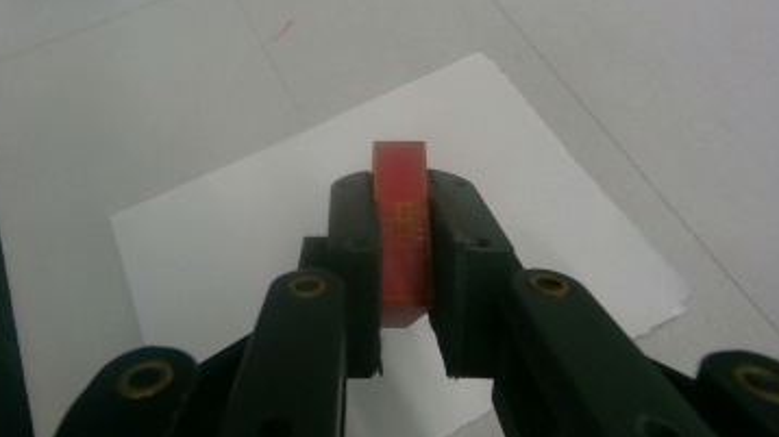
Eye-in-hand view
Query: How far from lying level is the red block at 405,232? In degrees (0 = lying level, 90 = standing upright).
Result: 1 deg
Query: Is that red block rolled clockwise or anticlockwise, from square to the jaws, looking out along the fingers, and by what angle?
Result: 2 deg anticlockwise
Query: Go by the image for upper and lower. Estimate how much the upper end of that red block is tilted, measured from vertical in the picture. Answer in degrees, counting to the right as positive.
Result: -4
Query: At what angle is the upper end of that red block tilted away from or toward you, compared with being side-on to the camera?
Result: 21 deg away from me
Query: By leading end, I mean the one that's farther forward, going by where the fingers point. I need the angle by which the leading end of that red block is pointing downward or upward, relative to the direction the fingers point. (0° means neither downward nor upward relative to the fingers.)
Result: 46 deg upward
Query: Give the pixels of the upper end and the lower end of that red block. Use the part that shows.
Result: 398,141 and 411,327
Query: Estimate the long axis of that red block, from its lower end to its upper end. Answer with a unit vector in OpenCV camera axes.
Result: (-0.05, -0.93, 0.37)
